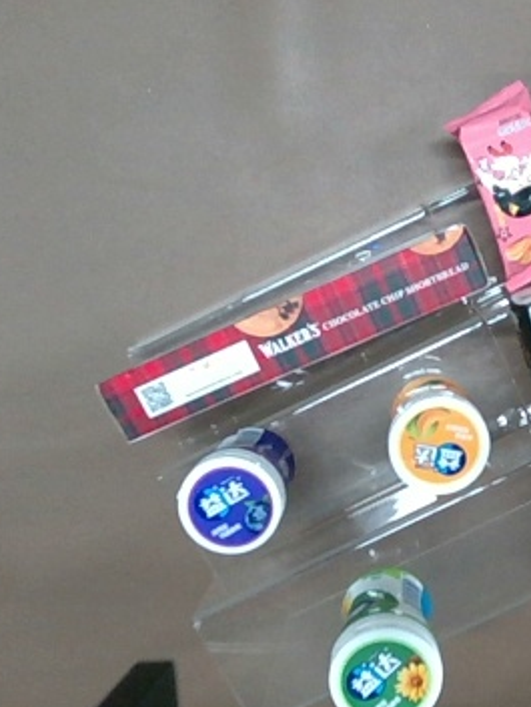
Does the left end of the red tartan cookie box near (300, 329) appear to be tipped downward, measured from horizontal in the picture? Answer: yes
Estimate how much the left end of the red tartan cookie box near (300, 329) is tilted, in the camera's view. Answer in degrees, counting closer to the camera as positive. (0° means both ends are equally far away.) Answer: -9
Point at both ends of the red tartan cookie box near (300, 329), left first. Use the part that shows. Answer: (111, 414) and (476, 250)
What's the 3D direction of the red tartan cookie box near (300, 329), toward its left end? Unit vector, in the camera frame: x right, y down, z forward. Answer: x=-0.89, y=0.41, z=0.20
